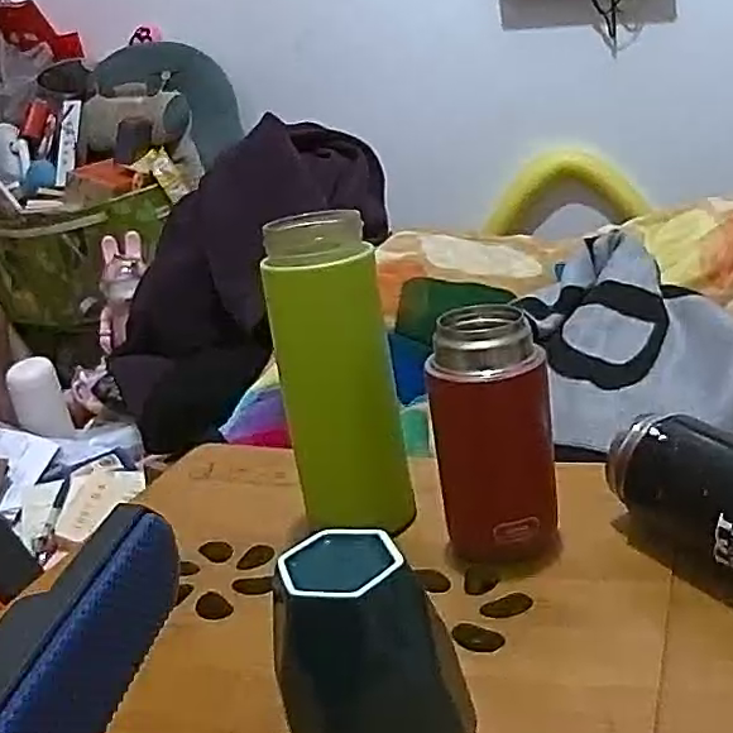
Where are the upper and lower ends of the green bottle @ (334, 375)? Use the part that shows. (310, 213) and (363, 536)
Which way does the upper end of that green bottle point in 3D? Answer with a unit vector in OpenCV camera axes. (-0.14, -0.94, -0.32)
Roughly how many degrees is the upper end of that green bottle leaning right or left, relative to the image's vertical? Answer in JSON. {"direction": "left", "degrees": 9}
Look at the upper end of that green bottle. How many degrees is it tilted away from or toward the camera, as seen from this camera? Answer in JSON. {"direction": "toward", "degrees": 20}
